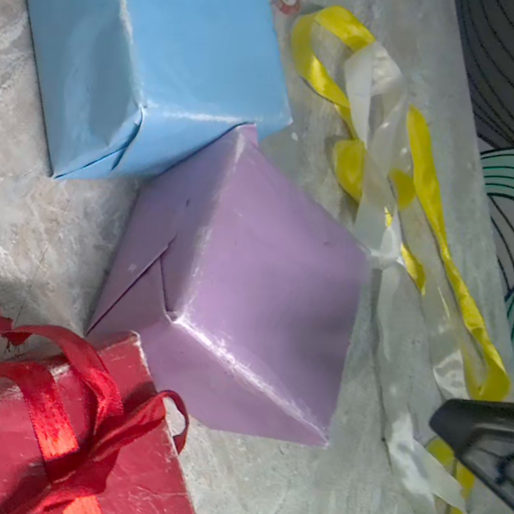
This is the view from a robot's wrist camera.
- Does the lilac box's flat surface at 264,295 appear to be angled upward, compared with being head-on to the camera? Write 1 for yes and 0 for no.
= 1
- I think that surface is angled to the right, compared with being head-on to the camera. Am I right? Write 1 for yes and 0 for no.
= 1
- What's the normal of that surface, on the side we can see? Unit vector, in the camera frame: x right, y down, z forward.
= x=0.79, y=-0.23, z=-0.56
